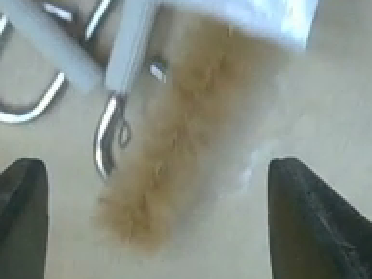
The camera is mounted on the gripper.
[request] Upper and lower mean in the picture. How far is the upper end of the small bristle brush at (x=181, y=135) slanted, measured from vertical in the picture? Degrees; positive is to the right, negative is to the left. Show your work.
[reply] Ends: upper (x=238, y=30); lower (x=122, y=241)
Result: 29
